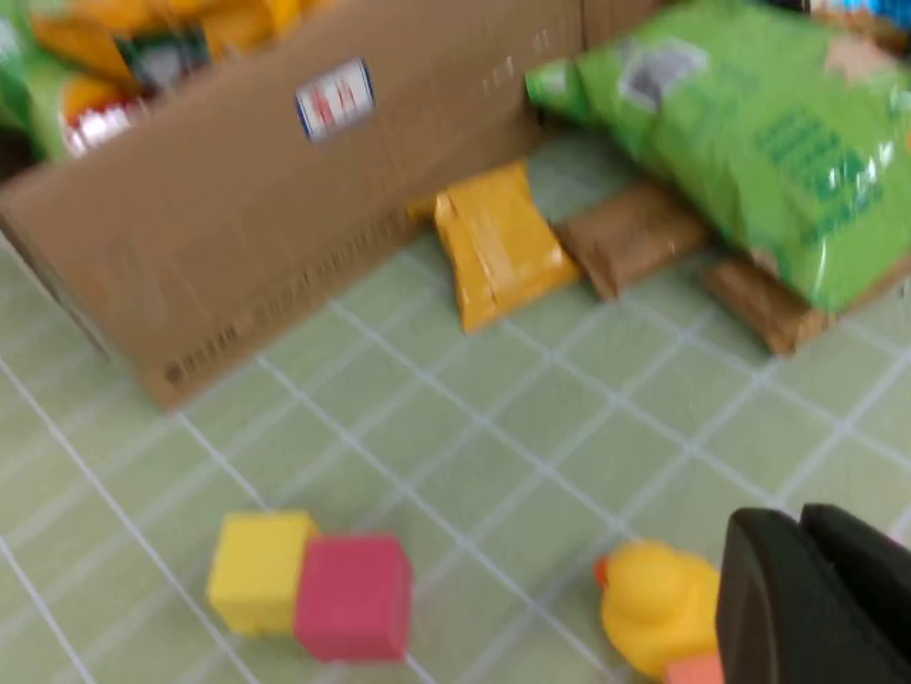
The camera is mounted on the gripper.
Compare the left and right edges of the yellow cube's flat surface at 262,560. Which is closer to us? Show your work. Normal (right, down, forward): [-0.21, -0.59, -0.78]
Result: right
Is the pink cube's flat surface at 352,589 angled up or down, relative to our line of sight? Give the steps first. Normal (right, down, forward): [-0.17, -0.58, -0.79]
Result: up
